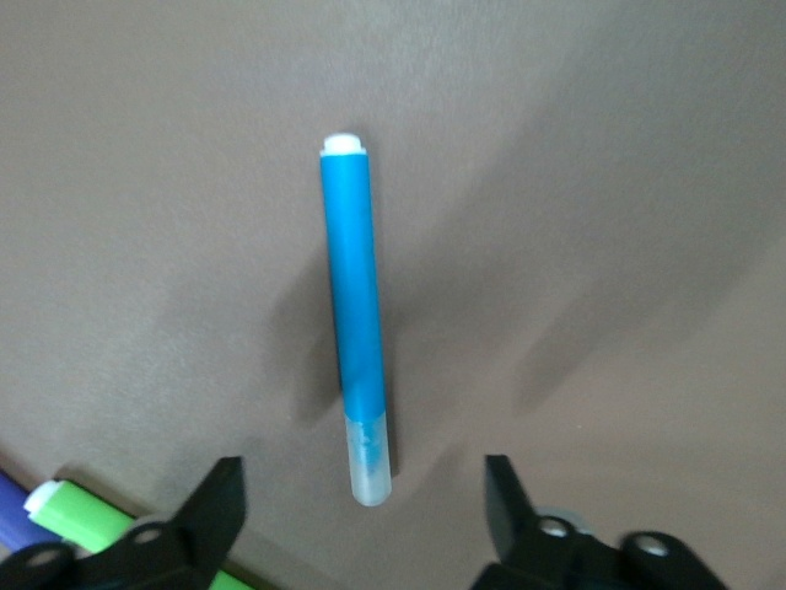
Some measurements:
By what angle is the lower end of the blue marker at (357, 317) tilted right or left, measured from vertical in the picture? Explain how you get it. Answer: Ends: lower (373, 505); upper (341, 134)
Result: 5° right
